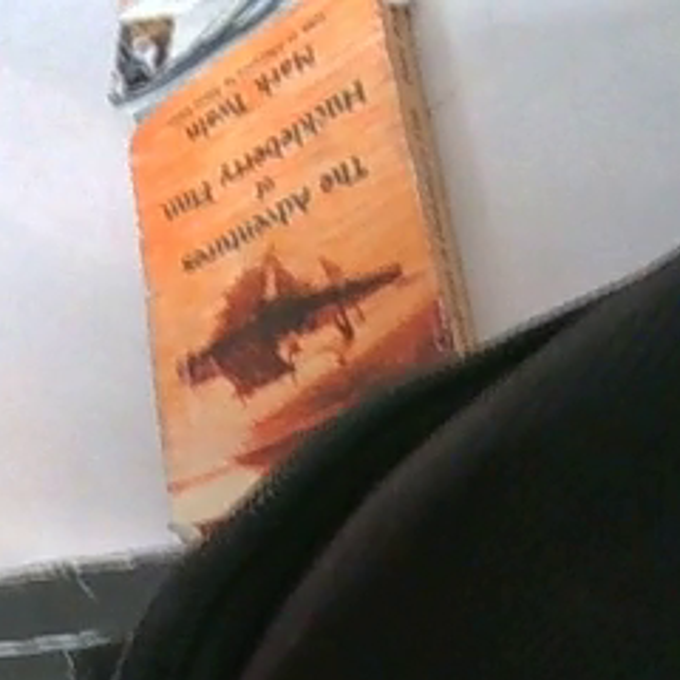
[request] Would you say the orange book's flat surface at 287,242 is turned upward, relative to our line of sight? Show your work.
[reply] Normal (right, down, forward): x=-0.51, y=-0.33, z=-0.80
Result: yep
